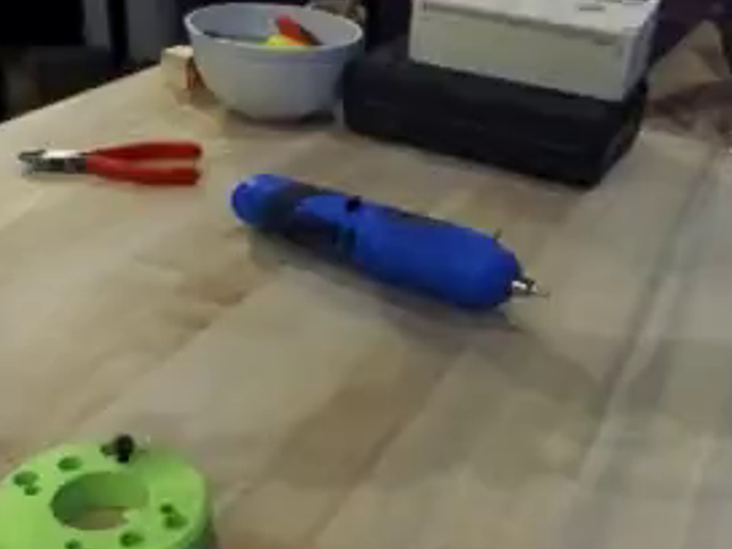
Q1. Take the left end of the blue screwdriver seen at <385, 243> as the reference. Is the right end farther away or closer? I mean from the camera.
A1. closer

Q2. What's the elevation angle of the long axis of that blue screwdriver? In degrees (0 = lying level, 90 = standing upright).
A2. 2°

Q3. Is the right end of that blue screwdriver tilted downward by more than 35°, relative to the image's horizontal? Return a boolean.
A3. false

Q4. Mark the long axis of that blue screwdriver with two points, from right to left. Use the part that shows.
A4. <534, 292> and <233, 193>

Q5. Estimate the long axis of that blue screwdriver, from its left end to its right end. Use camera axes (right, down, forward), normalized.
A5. x=0.81, y=0.28, z=-0.51

